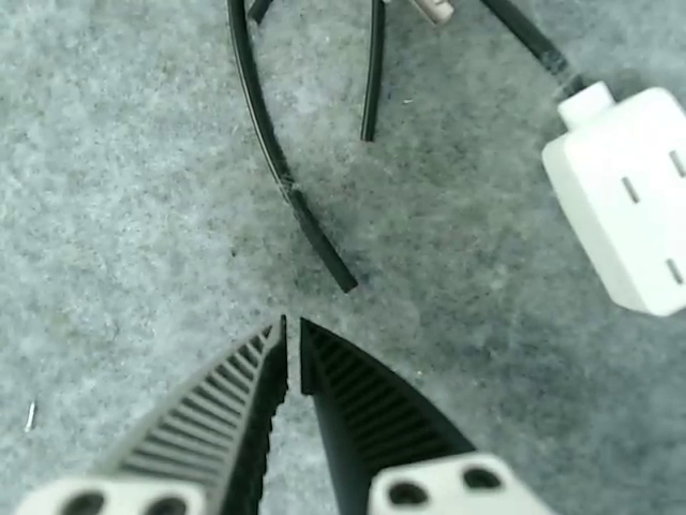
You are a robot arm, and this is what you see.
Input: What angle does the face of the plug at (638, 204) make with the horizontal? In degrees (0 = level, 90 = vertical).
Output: 7°
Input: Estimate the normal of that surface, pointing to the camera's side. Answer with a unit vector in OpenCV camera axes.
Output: [-0.23, 0.01, -0.97]
